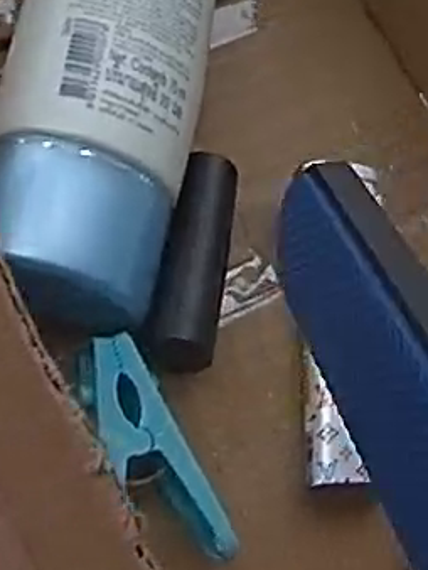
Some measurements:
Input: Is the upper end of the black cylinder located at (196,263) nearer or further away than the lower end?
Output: Further away
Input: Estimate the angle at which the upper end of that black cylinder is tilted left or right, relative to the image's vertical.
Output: 12° right
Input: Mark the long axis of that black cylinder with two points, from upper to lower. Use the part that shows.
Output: (218,153) and (170,372)
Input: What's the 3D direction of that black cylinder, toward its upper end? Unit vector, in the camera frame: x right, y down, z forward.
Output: (0.16, -0.87, 0.47)
